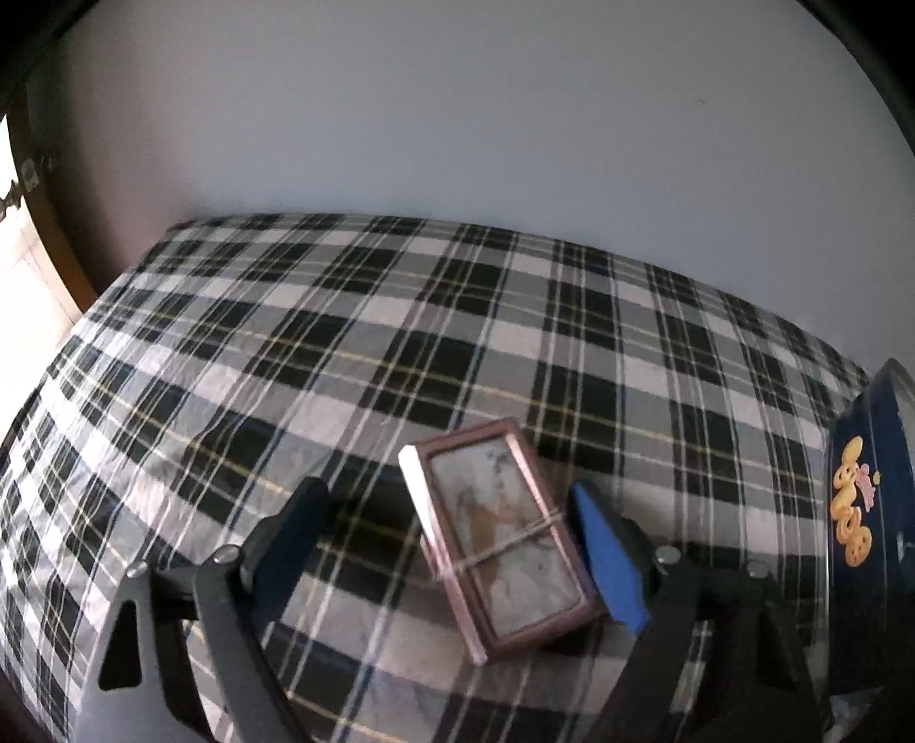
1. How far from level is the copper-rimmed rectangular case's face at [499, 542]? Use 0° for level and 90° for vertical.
2°
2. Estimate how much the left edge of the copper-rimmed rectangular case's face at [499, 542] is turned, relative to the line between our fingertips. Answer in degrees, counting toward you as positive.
0
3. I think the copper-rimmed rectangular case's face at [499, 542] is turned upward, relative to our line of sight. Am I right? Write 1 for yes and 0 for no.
1
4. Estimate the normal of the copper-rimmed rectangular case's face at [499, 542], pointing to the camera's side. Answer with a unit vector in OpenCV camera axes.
[0.03, -0.62, -0.79]
